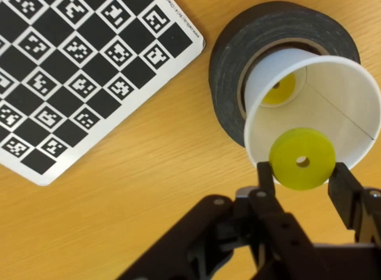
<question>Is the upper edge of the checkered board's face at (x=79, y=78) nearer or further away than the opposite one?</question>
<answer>nearer</answer>
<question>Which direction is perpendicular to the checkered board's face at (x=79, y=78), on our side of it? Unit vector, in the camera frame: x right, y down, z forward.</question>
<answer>[0.04, 0.46, -0.89]</answer>
